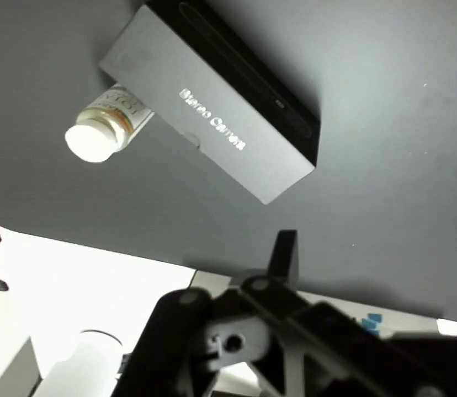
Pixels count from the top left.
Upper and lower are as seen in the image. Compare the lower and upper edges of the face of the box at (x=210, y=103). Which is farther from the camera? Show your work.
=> Normal (right, down, forward): (-0.21, 0.58, -0.79)
Result: Lower
